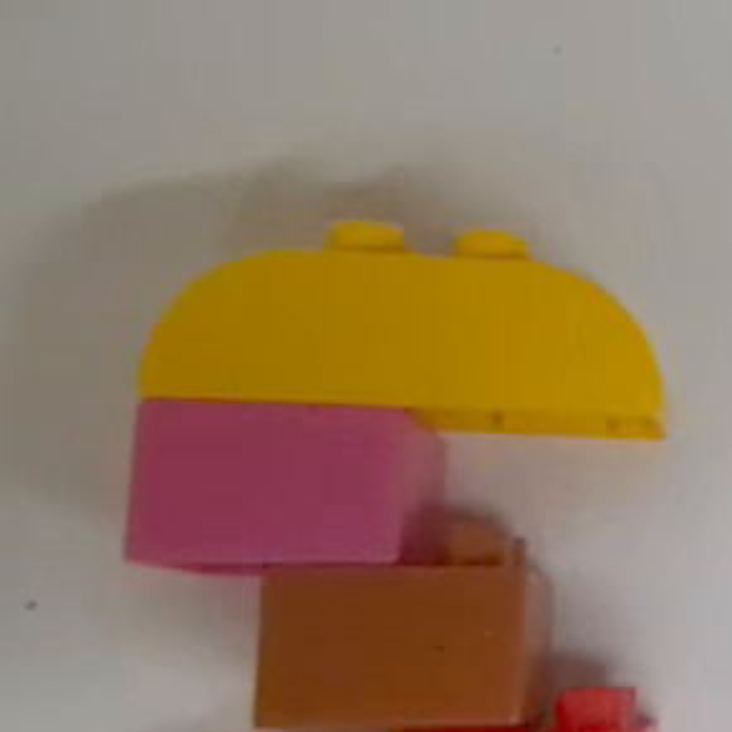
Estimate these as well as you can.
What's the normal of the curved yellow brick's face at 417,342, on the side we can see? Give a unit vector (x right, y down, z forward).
x=-0.18, y=-0.17, z=-0.97
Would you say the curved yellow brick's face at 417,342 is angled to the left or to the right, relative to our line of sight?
to the left
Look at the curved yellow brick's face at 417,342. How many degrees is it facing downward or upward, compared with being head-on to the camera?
11° upward
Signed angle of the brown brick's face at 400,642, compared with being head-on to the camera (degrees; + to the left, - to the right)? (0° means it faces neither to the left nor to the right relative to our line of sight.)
11
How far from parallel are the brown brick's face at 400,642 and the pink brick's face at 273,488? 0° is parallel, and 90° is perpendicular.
1°
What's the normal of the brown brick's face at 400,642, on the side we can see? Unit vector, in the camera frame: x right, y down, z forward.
x=-0.21, y=-0.17, z=-0.96
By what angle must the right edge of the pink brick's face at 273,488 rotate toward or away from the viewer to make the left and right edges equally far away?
turn it 14° away from the viewer
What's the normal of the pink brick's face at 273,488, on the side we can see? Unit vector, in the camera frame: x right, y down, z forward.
x=-0.19, y=-0.16, z=-0.97
